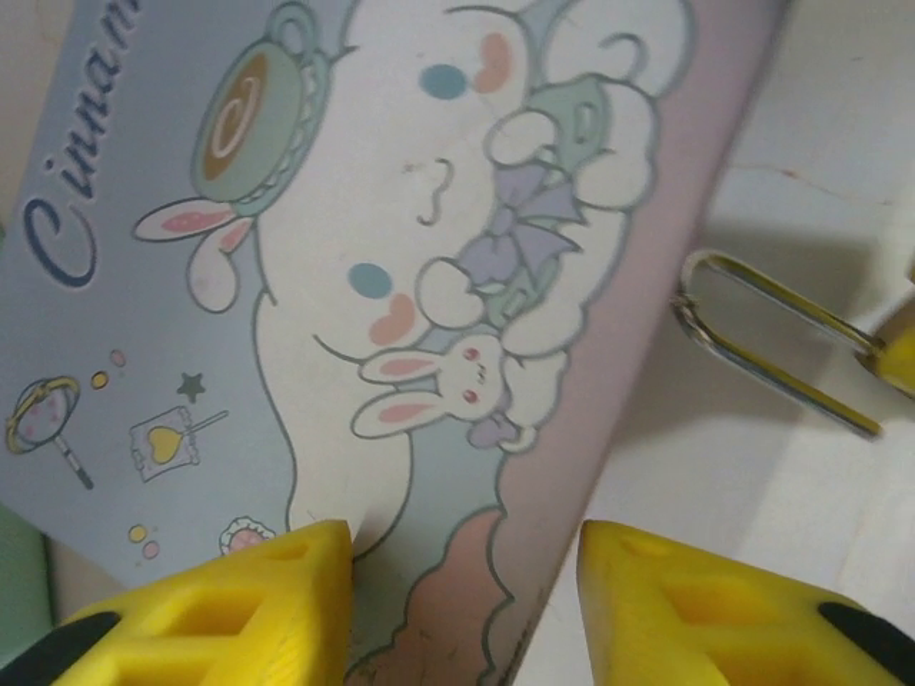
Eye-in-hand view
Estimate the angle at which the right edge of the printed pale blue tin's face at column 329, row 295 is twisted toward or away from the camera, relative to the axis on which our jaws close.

Toward by 20°.

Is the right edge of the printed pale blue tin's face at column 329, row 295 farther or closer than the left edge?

Closer.

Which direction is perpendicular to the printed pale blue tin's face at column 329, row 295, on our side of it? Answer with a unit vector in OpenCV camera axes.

(-0.36, -0.02, -0.93)

